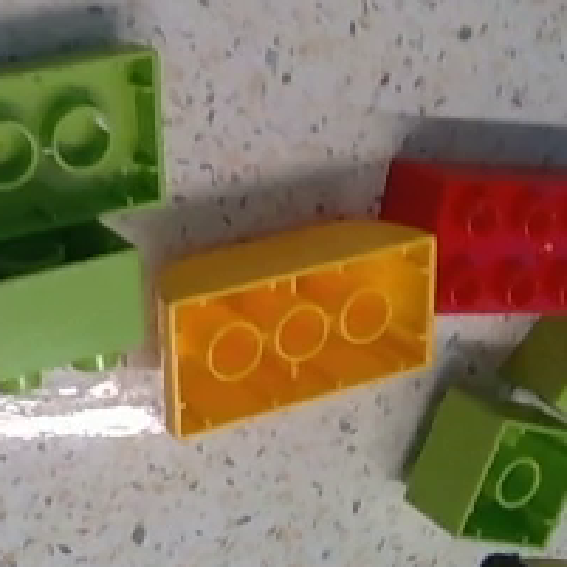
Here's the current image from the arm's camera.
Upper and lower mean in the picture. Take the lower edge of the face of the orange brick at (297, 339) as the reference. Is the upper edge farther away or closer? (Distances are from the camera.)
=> Closer.
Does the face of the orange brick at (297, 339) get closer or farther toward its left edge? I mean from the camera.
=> Closer.
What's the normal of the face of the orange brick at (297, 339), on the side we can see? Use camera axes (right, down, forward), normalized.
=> x=0.55, y=0.26, z=-0.79
